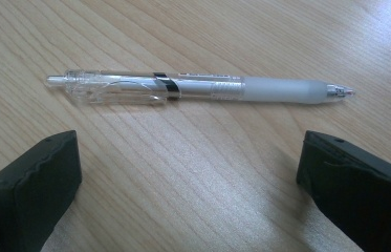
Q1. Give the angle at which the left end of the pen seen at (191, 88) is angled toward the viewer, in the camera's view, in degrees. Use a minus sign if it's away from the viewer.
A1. 5

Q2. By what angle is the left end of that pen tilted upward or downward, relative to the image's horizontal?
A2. 0 degrees

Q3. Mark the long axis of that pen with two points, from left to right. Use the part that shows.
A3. (46, 87) and (355, 90)

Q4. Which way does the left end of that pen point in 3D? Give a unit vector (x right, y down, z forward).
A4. [-1.00, -0.01, -0.08]

